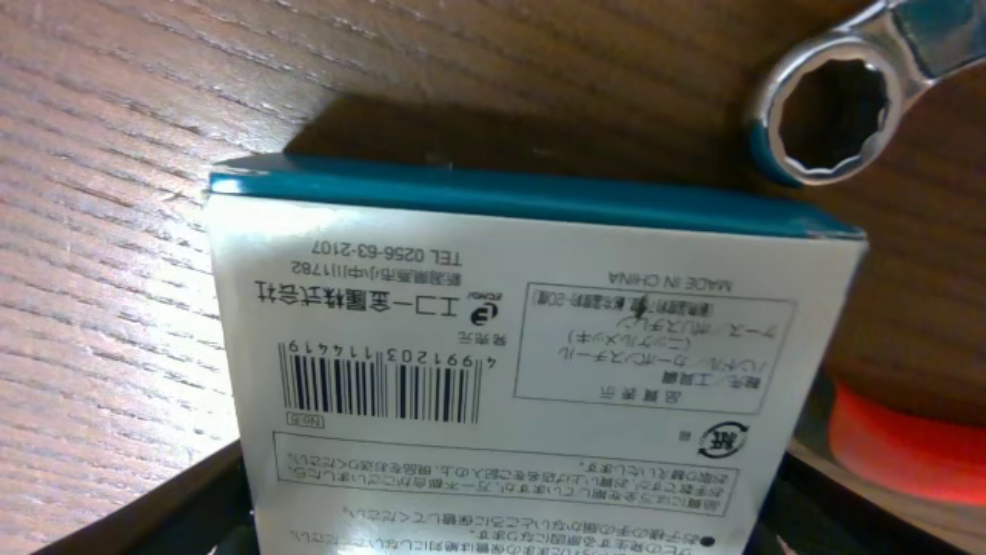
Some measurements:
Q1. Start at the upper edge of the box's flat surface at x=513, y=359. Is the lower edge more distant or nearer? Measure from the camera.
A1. More distant.

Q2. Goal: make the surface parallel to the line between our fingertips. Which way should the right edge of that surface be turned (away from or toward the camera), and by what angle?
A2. Turn it away from the camera by 1°.

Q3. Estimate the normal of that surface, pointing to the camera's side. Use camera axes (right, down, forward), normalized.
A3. (-0.03, 0.38, -0.92)

